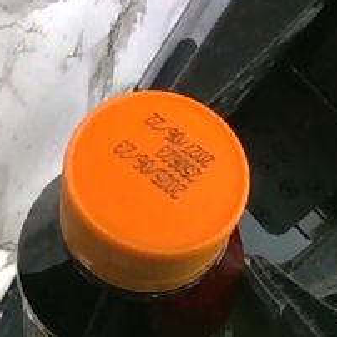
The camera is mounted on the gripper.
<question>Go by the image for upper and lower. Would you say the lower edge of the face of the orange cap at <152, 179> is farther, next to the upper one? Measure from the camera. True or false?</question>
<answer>False</answer>
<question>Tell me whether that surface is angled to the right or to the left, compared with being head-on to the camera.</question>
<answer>Right</answer>
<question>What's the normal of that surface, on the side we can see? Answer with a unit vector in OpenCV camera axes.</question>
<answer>[0.17, -0.43, -0.89]</answer>
